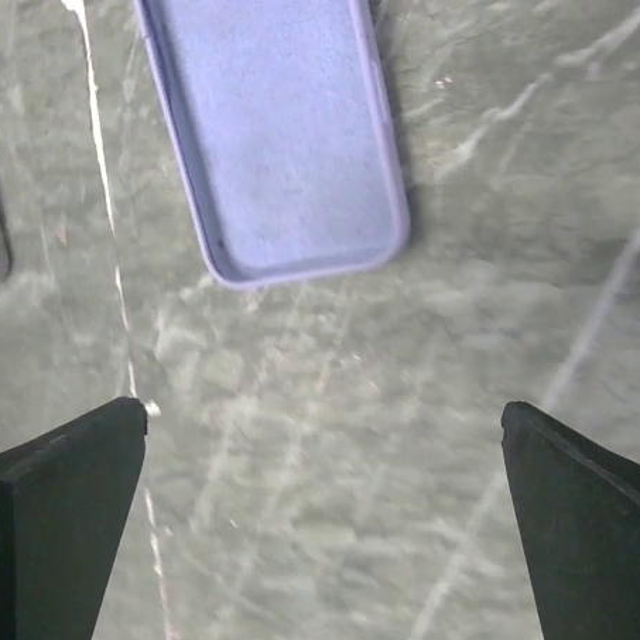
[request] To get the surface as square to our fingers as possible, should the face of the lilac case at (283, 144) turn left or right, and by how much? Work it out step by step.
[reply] Normal (right, down, forward): (-0.36, 0.26, -0.90)
Fingers: (0.03, -0.75, 0.66)
Result: turn it 22° right
